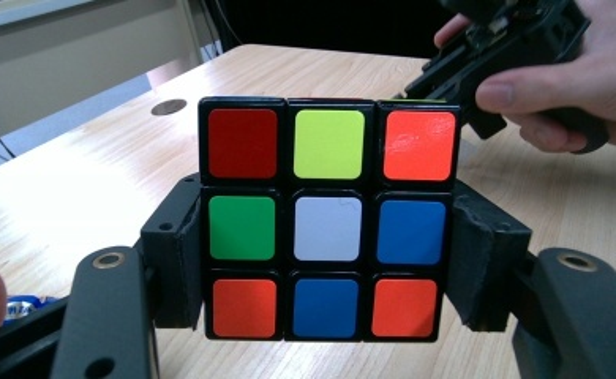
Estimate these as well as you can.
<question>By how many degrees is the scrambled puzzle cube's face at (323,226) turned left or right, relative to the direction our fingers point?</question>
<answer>1° left</answer>
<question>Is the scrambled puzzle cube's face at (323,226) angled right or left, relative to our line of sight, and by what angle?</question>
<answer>6° right</answer>
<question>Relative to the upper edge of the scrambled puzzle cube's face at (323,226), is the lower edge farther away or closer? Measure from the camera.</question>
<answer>farther away</answer>
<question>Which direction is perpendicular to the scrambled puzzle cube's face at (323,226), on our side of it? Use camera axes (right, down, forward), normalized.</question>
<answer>[0.06, 0.12, -0.99]</answer>
